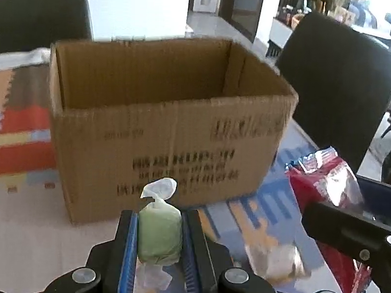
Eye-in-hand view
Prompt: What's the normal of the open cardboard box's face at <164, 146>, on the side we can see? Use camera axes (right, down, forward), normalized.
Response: [0.33, 0.66, -0.67]

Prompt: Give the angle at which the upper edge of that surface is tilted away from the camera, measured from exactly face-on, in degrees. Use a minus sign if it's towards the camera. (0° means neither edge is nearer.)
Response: -43

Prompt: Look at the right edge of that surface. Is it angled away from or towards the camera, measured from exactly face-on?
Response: away from the camera

